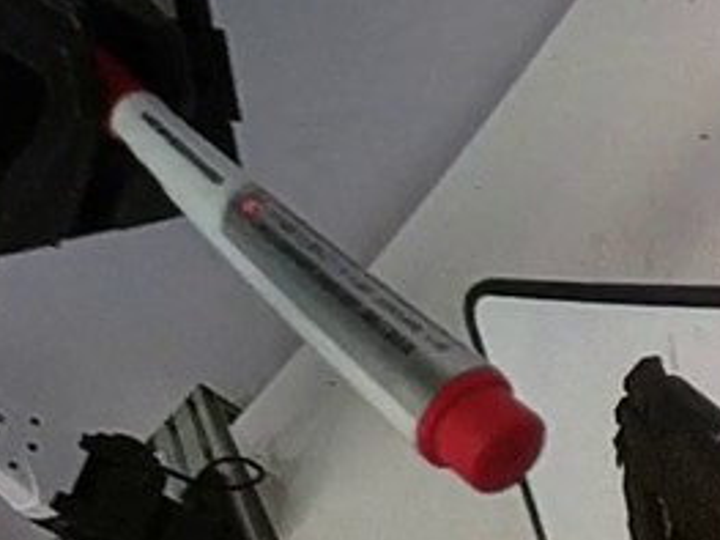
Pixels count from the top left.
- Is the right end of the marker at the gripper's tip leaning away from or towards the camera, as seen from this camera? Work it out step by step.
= Ends: right (529, 469); left (86, 72)
Axis, left to right (right, down, forward): (0.56, 0.46, -0.69)
Result: towards the camera
